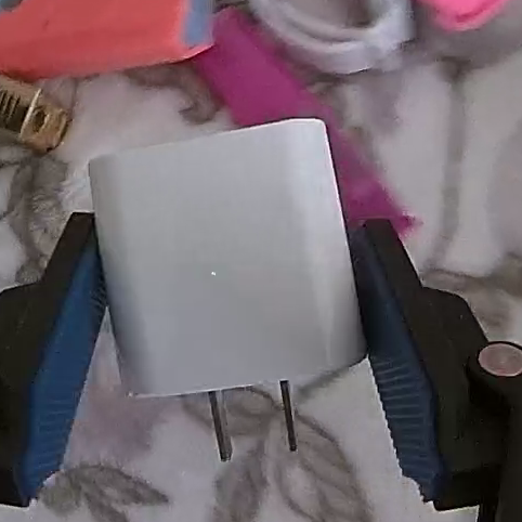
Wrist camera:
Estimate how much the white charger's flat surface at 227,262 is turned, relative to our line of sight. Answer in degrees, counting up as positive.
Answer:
-5
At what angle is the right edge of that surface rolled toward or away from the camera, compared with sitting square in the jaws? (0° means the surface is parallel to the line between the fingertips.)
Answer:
4° toward
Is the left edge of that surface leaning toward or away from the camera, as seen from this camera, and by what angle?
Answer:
3° away
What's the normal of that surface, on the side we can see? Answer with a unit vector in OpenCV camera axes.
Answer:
[-0.01, 0.09, -1.00]
